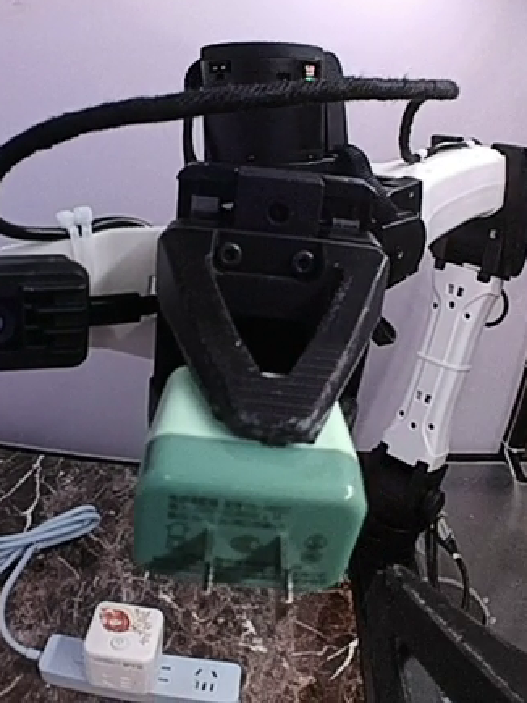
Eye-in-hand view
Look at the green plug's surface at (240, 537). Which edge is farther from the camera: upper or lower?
lower
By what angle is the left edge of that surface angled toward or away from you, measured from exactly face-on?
0 deg
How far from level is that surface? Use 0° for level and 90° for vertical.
83 deg
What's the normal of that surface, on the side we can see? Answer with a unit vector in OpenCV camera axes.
(0.05, 0.29, -0.96)
